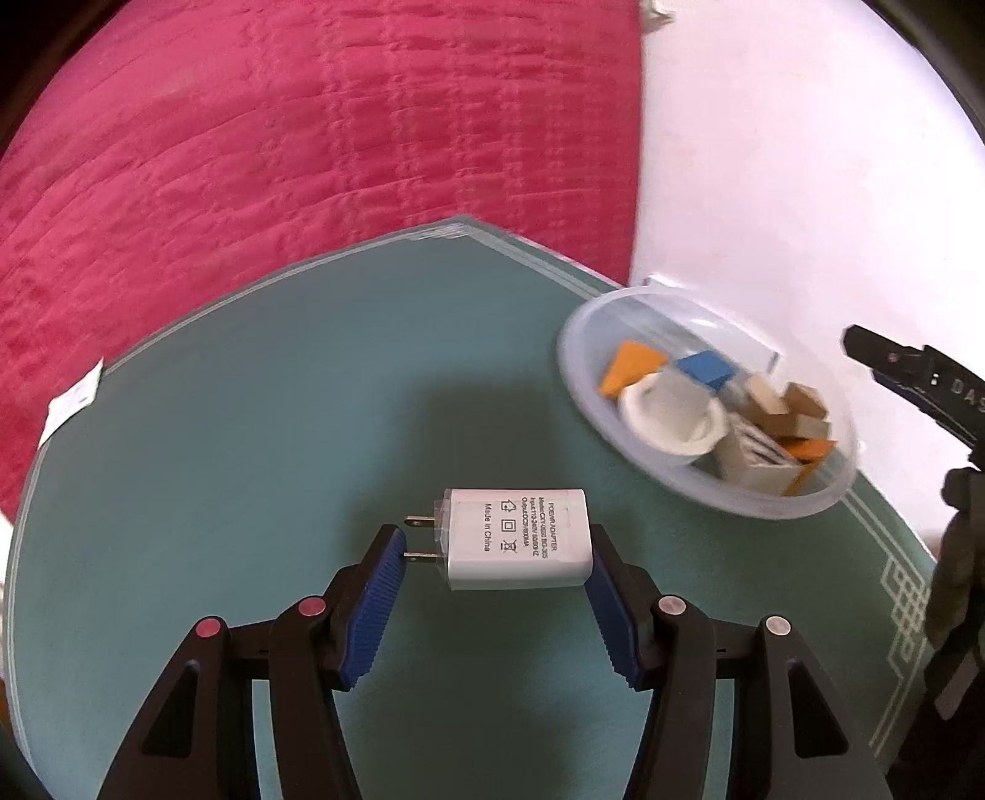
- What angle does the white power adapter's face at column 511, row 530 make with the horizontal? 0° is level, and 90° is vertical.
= 7°
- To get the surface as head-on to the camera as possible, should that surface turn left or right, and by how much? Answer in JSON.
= {"turn": "left", "degrees": 6}
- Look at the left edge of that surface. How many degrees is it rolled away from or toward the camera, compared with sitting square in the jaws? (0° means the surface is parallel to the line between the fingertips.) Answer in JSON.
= {"direction": "toward", "degrees": 2}
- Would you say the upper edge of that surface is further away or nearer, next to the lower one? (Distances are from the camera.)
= Further away
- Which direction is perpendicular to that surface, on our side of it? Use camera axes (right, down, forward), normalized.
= (0.05, -0.67, -0.74)
